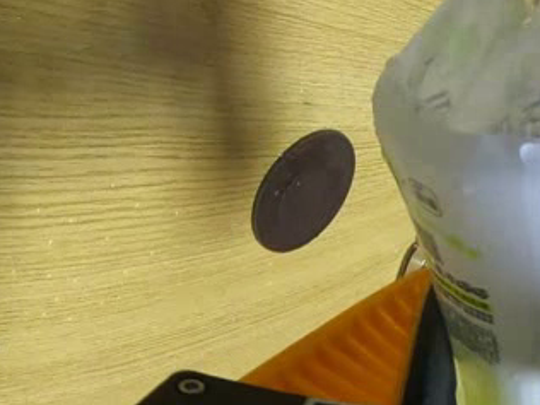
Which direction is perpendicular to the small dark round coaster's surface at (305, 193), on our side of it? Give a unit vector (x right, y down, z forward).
[0.74, 0.47, -0.48]
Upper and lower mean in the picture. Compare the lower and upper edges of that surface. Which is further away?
The lower edge
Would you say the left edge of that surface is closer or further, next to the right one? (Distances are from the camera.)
Closer
